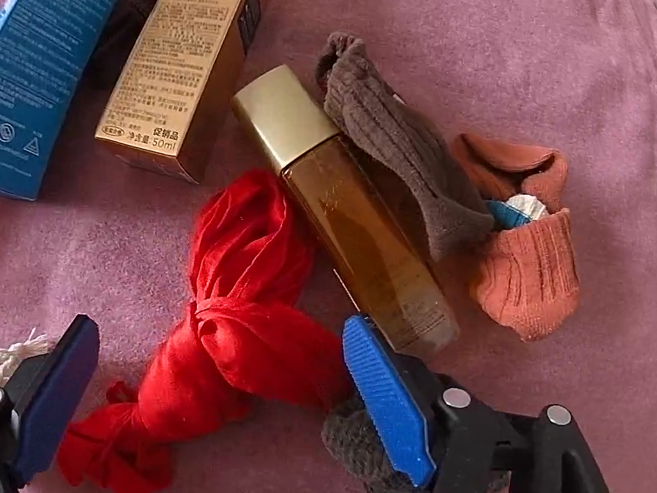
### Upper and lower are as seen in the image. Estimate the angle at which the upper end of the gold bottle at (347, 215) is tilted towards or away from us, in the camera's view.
3 deg away

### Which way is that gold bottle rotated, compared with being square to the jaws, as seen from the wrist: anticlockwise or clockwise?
Anticlockwise

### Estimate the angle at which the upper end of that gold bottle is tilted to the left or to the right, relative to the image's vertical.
33 deg left

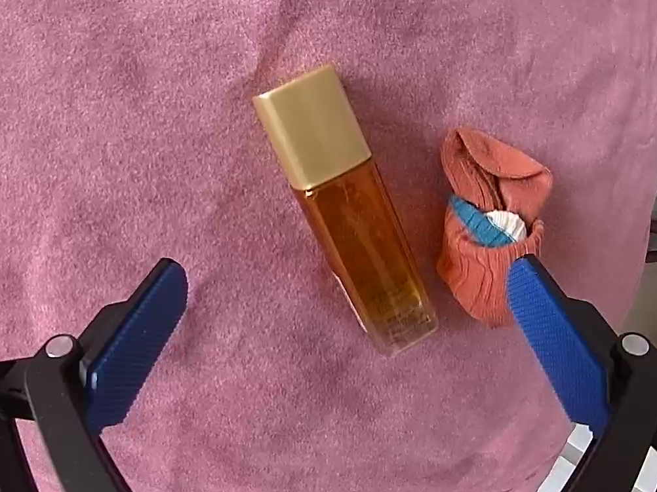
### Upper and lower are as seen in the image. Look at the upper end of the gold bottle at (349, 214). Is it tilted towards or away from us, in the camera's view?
Towards

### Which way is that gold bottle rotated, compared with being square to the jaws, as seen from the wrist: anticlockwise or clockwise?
Anticlockwise

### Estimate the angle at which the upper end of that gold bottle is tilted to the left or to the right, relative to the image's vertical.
26 deg left

